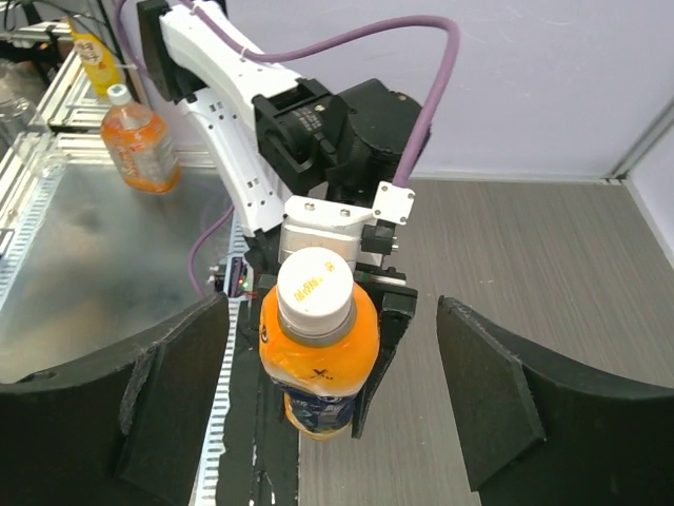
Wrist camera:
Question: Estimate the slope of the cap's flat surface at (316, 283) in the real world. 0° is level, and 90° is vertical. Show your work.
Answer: Normal (right, down, forward): x=0.05, y=-0.38, z=-0.92
Up: x=0.07, y=-0.56, z=-0.83
Result: 11 deg.

